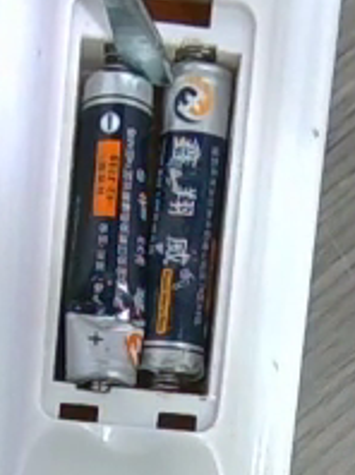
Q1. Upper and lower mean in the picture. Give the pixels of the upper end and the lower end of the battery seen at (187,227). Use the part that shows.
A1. (204,46) and (173,390)

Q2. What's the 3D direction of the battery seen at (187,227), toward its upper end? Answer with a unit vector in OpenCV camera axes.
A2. [0.08, -0.97, 0.23]

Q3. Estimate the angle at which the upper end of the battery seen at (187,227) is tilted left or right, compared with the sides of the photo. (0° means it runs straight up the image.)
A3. right by 5 deg

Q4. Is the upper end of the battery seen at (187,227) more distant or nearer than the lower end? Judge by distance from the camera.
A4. more distant

